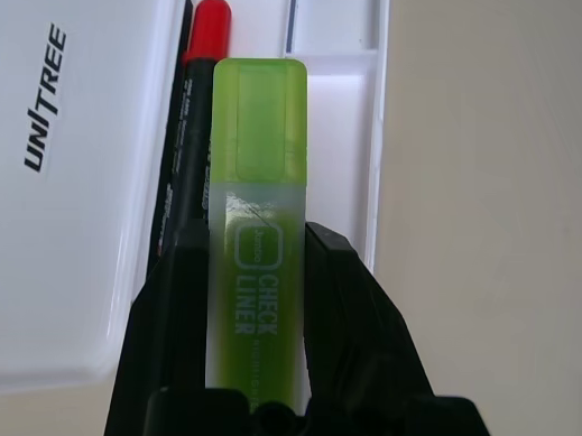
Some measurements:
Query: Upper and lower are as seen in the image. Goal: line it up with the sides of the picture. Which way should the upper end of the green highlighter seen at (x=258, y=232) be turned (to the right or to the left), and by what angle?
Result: turn it 1 degree right
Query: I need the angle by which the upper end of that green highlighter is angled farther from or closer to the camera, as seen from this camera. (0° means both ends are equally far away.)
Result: 7 degrees farther
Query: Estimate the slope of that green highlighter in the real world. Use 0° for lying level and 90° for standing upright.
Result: 2 degrees
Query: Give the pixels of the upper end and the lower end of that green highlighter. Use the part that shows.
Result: (x=256, y=58) and (x=259, y=409)
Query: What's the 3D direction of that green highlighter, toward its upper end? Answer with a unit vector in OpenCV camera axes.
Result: (-0.02, -0.99, 0.13)
